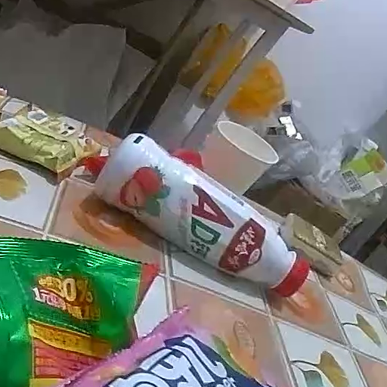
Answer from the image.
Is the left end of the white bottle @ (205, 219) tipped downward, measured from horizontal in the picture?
no
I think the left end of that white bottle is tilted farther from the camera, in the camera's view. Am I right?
no
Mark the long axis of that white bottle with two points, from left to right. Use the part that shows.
(105, 158) and (303, 284)
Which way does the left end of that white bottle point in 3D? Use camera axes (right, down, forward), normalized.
(-0.83, -0.55, -0.11)
